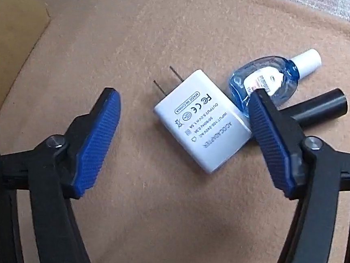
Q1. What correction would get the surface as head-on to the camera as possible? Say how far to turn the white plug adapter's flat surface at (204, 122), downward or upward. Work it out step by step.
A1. Normal (right, down, forward): [-0.27, -0.09, -0.96]
Result: turn it down by 7°

